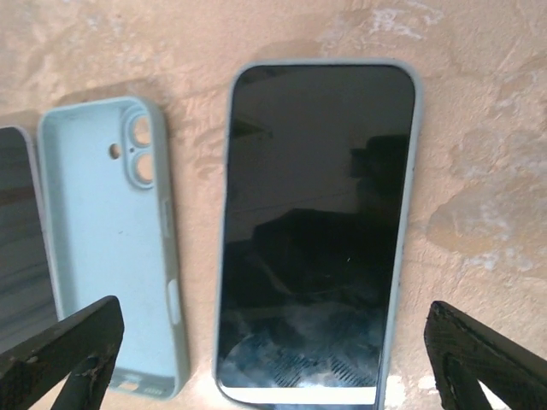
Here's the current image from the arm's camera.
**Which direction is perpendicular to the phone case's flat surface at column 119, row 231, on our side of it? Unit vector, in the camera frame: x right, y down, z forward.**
[-0.30, 0.12, -0.94]

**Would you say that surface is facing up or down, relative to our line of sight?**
Down.

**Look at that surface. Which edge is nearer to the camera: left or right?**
Right.

